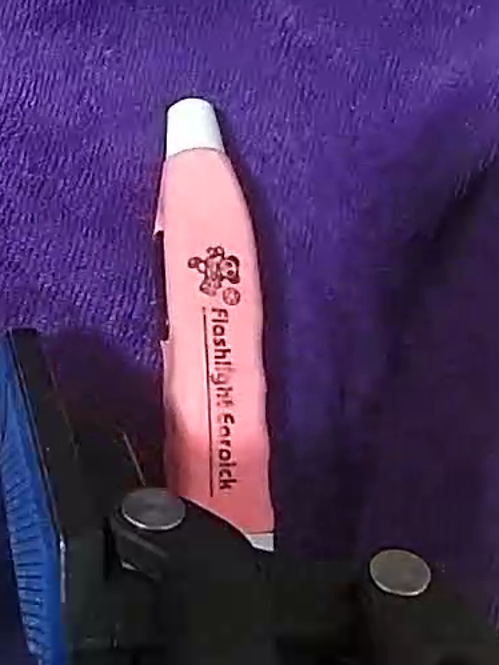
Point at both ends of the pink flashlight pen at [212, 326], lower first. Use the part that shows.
[219, 554] and [189, 98]
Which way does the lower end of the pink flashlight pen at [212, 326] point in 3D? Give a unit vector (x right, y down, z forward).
[0.10, 0.96, -0.27]
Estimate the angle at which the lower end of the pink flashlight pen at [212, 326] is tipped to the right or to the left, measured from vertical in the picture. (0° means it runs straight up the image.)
4 degrees right.
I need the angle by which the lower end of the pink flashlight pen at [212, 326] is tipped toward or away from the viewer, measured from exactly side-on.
18 degrees toward.
